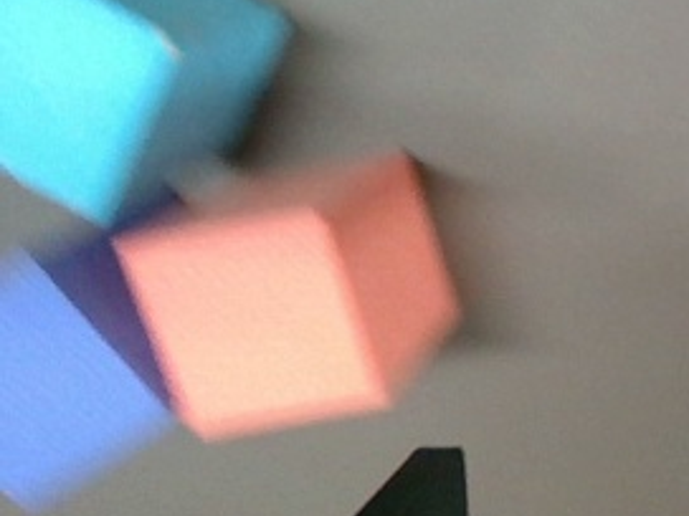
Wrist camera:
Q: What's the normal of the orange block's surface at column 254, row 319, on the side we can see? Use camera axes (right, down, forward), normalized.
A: [-0.40, 0.34, -0.85]
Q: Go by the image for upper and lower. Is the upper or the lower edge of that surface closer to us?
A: upper
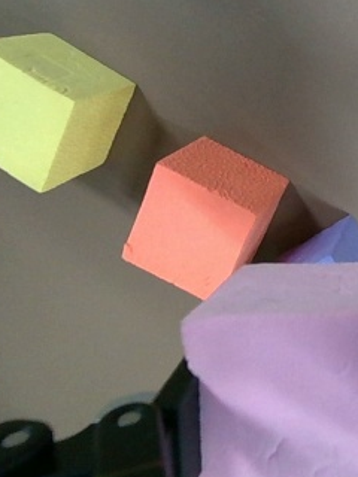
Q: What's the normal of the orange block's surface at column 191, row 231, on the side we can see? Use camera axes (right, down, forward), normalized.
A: [-0.44, 0.39, -0.81]
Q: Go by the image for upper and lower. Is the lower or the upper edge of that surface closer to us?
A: upper
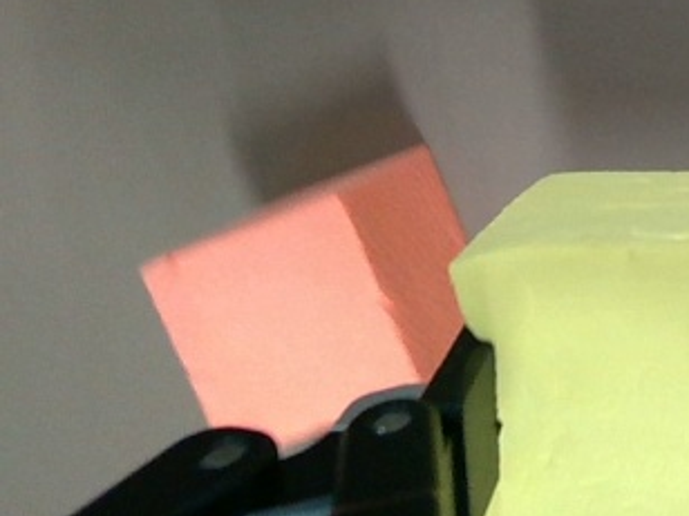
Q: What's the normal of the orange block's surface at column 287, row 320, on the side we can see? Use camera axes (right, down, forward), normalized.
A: [-0.45, 0.31, -0.84]
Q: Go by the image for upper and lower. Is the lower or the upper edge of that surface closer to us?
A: upper
